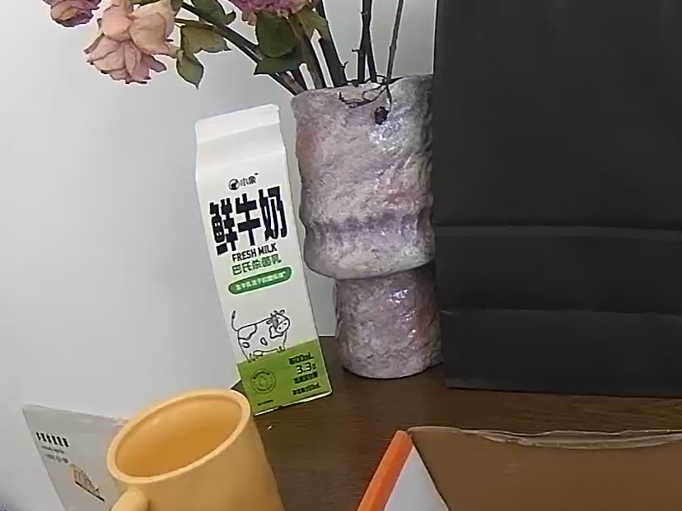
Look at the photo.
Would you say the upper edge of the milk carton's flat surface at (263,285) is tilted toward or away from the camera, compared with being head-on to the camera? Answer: Toward
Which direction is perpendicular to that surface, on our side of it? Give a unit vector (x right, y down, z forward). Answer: (0.13, 0.20, -0.97)
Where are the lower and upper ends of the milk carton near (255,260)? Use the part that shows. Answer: (290,406) and (234,112)
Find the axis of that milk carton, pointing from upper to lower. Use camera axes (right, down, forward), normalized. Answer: (0.18, 0.96, 0.20)
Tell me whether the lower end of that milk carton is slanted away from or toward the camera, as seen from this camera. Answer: Away
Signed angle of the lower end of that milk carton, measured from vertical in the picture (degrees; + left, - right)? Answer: -11
